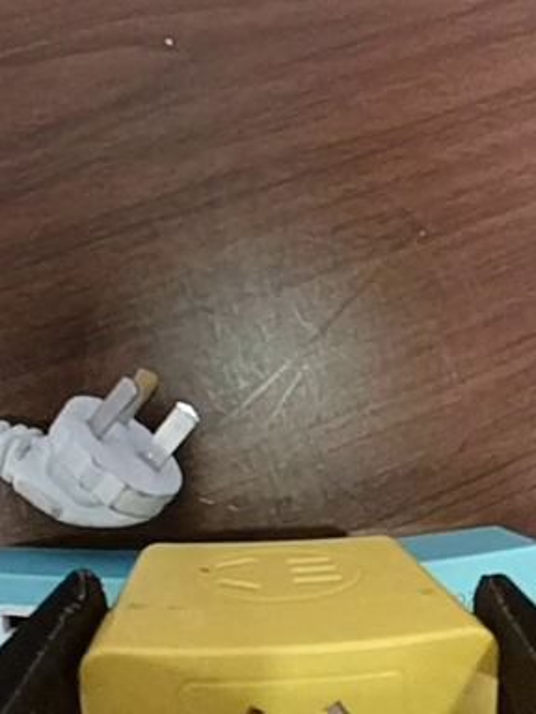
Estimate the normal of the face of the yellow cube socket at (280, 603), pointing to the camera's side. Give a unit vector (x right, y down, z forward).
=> x=0.00, y=-1.00, z=0.00
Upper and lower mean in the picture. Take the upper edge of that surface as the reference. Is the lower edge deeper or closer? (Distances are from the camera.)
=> Closer.
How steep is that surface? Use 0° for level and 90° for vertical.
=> 84°.
